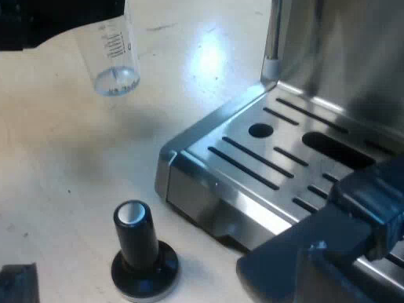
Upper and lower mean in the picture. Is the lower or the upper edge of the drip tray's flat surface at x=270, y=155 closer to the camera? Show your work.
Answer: Normal (right, down, forward): (-0.05, -0.74, -0.67)
Result: The lower edge.
